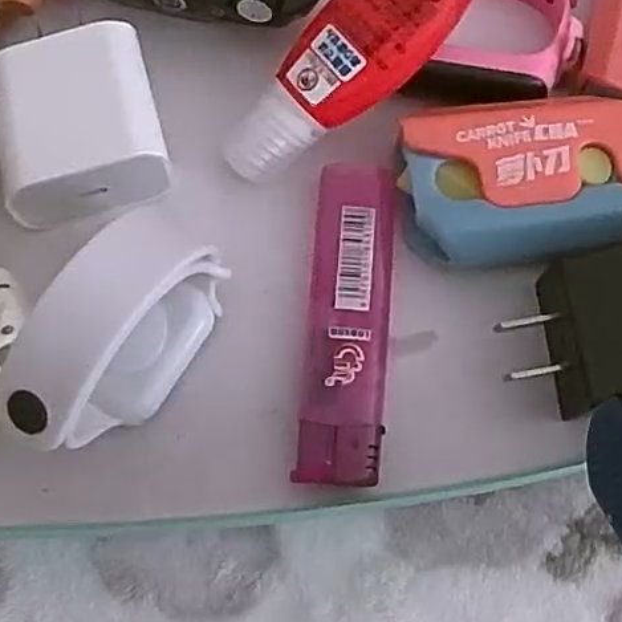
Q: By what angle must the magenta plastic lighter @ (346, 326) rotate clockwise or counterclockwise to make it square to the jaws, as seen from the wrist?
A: turn it 5 deg counterclockwise
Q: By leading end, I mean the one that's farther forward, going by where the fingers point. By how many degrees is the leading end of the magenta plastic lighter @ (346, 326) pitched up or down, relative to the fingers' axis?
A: 50 deg up
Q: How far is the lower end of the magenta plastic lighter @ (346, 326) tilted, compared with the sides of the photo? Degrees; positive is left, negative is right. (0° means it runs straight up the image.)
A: 2
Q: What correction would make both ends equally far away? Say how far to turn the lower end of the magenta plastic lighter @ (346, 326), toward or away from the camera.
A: turn it 13 deg away from the camera
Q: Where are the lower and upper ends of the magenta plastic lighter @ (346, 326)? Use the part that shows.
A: (340, 488) and (350, 164)
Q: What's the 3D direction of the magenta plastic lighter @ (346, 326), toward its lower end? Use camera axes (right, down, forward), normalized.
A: (-0.04, 0.97, -0.23)
